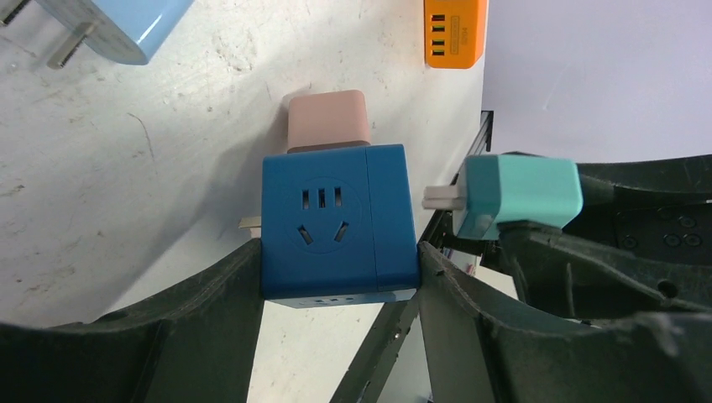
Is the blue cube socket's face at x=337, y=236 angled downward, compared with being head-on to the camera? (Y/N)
N
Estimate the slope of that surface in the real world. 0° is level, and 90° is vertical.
73°
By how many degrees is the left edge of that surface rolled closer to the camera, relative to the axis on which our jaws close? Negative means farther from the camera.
-3
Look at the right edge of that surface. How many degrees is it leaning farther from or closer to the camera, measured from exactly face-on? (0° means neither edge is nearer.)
6° closer to the camera
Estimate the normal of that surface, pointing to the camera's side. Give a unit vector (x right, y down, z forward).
[-0.06, -0.38, -0.92]
